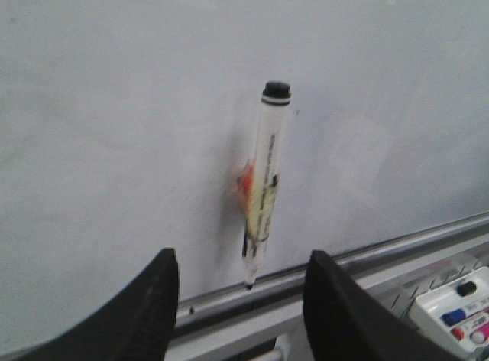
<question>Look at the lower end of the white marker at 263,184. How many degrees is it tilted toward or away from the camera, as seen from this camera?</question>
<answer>30 degrees away.</answer>
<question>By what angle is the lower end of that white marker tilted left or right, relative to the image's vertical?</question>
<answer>8 degrees left.</answer>
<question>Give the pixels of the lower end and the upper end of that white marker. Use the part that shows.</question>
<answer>249,288 and 277,81</answer>
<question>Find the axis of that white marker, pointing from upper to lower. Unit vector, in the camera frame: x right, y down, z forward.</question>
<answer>[-0.10, 0.88, 0.47]</answer>
